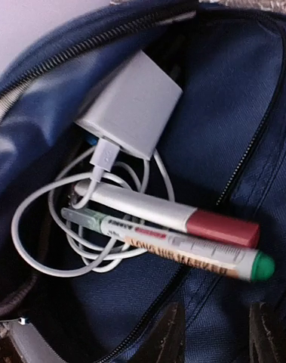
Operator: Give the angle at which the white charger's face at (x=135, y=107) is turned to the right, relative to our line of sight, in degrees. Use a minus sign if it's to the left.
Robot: 33
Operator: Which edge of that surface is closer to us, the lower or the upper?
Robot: Upper
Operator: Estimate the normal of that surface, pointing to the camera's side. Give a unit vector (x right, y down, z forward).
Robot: [0.57, 0.34, -0.75]
